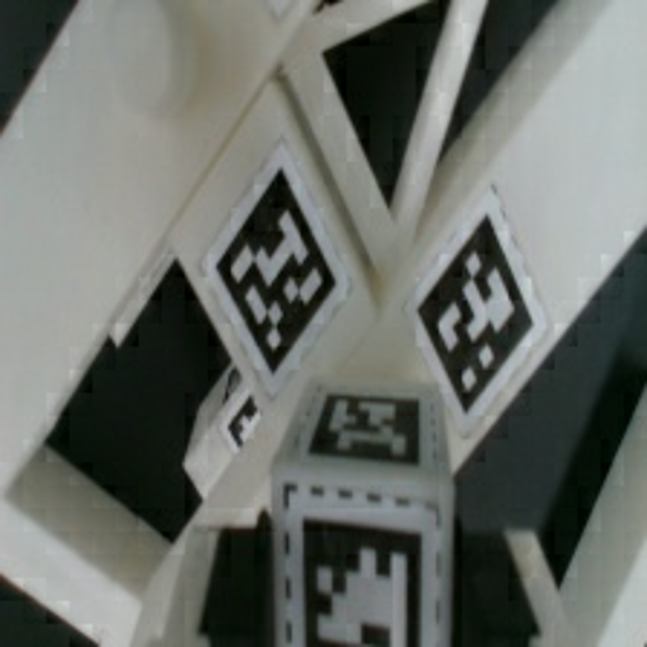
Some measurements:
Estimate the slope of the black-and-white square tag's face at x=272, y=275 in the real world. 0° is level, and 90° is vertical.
1°.
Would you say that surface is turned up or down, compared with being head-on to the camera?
Down.
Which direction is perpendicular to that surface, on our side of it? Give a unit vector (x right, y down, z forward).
(0.04, 0.28, -0.96)
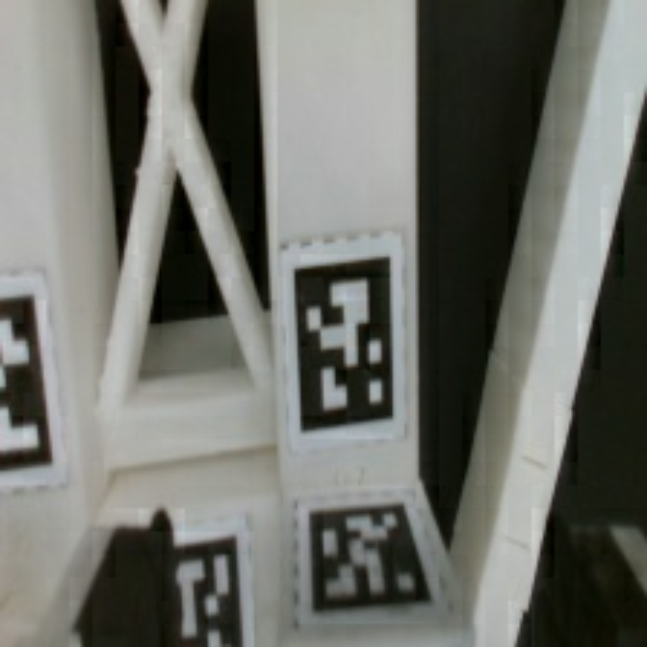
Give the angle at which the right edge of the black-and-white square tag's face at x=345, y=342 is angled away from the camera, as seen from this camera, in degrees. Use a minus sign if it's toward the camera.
5
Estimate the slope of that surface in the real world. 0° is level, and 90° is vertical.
5°.
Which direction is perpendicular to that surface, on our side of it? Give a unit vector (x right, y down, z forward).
(0.03, 0.18, -0.98)
